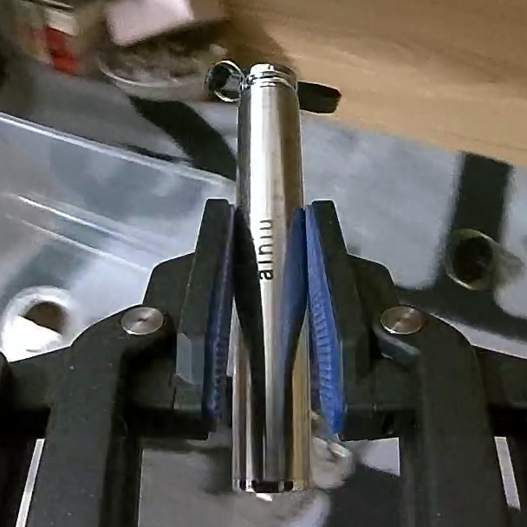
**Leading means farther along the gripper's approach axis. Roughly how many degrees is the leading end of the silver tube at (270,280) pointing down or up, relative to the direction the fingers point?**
39° up

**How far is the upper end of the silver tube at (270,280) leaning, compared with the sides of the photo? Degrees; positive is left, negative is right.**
0

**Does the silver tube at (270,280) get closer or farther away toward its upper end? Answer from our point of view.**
Farther away

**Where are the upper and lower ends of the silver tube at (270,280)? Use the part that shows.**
(268,65) and (270,492)

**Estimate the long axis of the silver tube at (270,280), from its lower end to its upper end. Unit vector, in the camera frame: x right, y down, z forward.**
[0.00, -0.95, 0.30]

